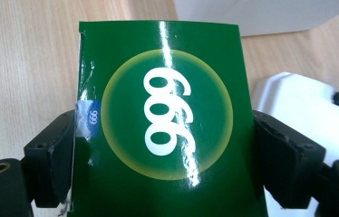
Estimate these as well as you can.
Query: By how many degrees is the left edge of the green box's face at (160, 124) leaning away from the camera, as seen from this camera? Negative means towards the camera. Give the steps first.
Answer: Normal (right, down, forward): (0.16, -0.18, -0.97)
Result: -7
